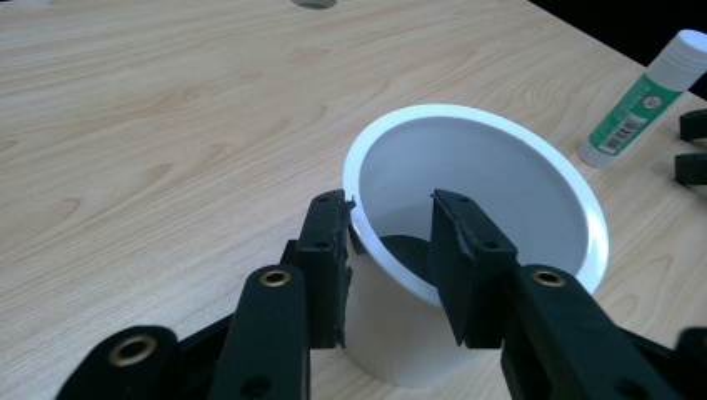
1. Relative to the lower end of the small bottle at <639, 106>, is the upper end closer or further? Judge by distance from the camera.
Closer
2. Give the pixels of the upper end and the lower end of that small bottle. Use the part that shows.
<706, 34> and <588, 164>
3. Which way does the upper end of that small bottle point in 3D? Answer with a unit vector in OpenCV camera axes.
(0.11, -0.62, -0.78)
